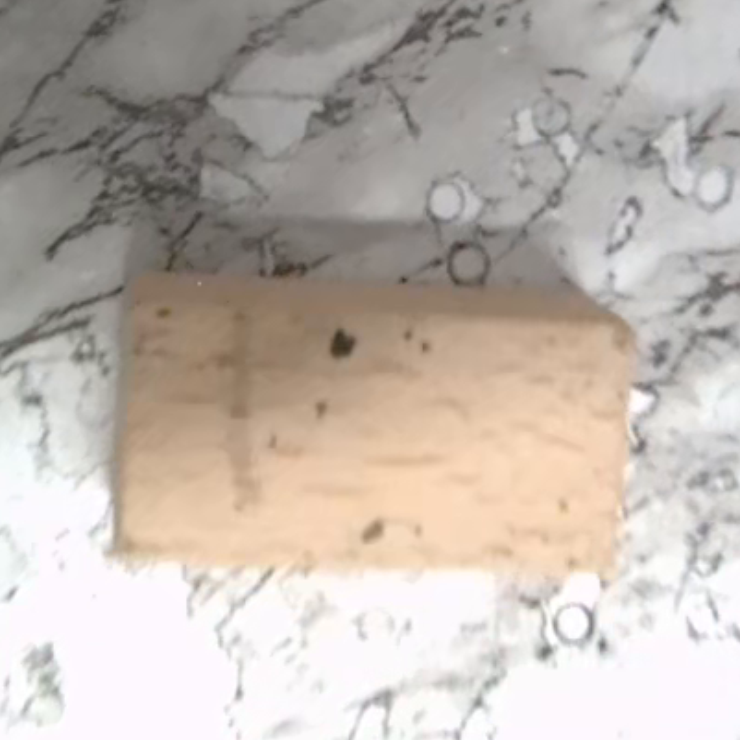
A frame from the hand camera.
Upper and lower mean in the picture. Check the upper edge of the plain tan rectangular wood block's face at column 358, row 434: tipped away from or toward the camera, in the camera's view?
Toward the camera.
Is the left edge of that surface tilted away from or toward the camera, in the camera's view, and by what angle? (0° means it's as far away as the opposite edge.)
13° toward the camera.
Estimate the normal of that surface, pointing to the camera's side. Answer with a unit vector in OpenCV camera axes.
x=0.22, y=0.30, z=-0.93
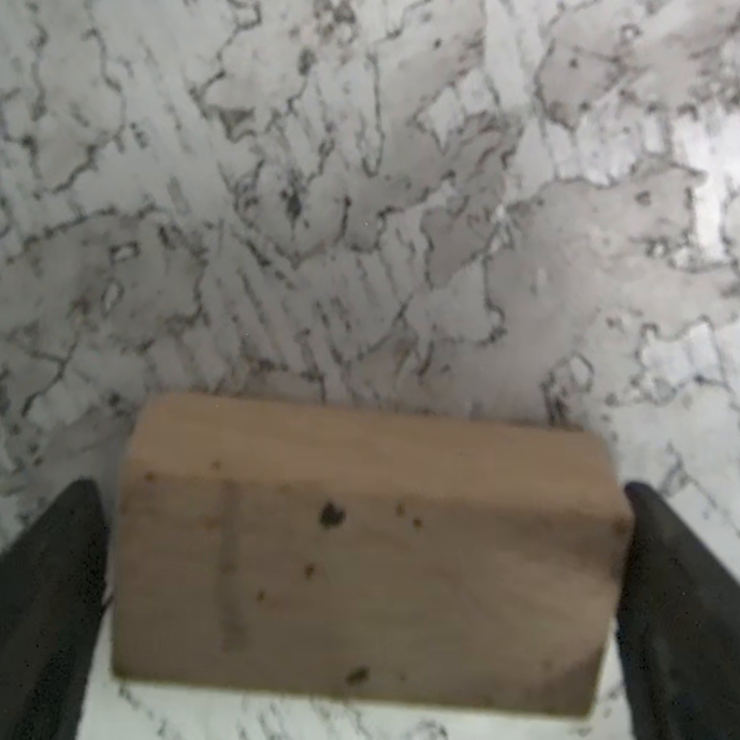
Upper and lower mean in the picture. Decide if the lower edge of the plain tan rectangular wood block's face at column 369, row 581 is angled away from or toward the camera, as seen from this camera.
Away from the camera.
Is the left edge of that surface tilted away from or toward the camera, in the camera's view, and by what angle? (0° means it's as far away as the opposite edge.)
2° toward the camera.
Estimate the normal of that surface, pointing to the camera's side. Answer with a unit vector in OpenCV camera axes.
x=0.03, y=0.50, z=-0.87
